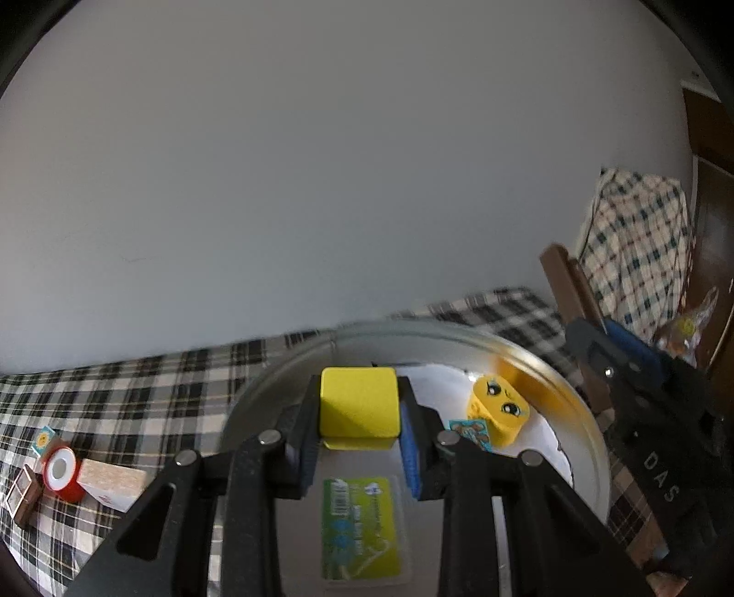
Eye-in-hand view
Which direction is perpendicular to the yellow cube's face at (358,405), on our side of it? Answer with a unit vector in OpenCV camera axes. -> x=0.01, y=-0.62, z=-0.78
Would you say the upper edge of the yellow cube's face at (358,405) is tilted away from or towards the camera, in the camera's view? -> away
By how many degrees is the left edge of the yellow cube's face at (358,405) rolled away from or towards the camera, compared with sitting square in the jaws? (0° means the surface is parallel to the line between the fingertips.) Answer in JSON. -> {"direction": "away", "degrees": 2}
